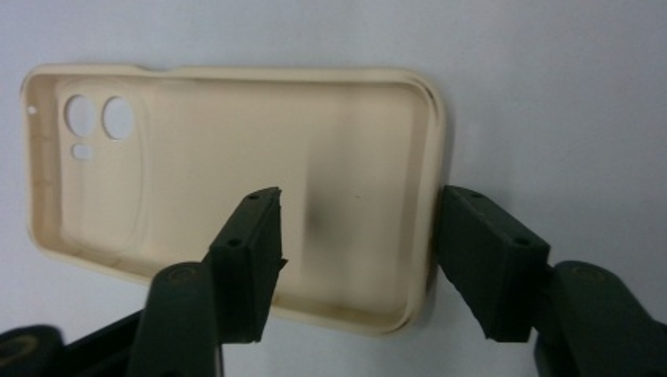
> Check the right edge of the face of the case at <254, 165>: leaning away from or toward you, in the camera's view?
Toward me
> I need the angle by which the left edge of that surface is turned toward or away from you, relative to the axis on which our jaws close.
Away from me by 17 deg
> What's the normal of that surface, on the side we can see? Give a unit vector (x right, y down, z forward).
(-0.29, 0.11, -0.95)
